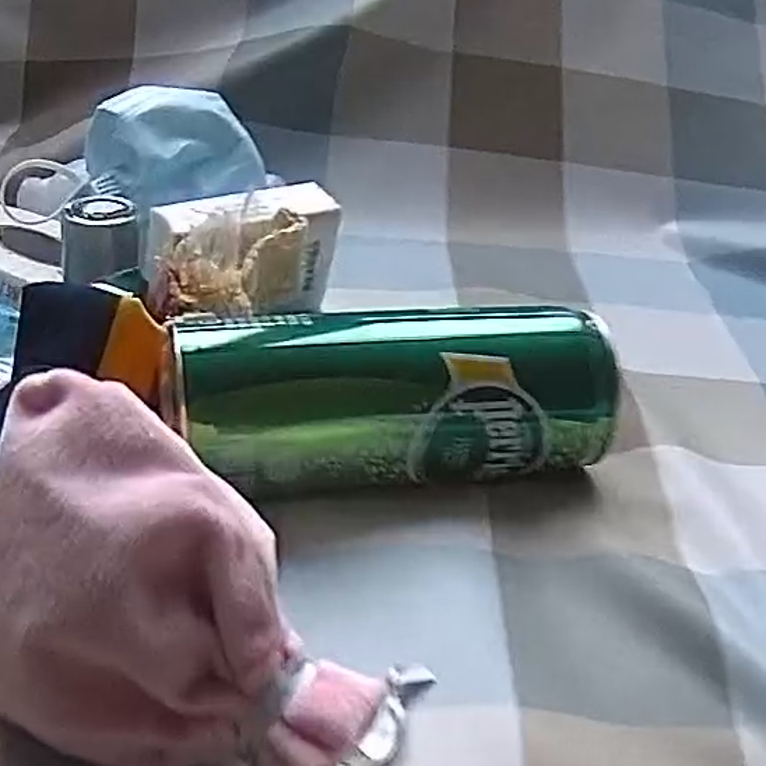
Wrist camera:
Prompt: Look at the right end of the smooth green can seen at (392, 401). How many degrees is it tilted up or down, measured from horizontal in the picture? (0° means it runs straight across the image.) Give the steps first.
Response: Ends: right (619, 388); left (165, 418)
Result: up by 4°

